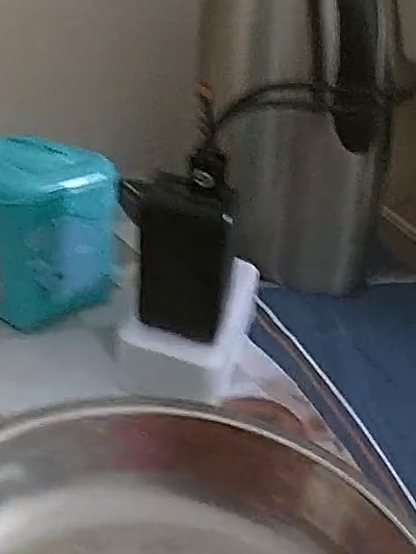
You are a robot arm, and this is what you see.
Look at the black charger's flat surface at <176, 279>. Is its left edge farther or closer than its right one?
Farther

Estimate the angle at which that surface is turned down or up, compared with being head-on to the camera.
Down by 29 deg

